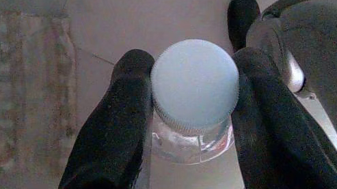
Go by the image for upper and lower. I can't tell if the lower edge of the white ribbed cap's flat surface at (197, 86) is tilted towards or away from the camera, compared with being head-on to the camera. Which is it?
towards
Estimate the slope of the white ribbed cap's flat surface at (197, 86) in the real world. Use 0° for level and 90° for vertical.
27°
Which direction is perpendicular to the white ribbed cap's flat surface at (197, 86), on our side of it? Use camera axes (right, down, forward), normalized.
[-0.01, -0.19, -0.98]
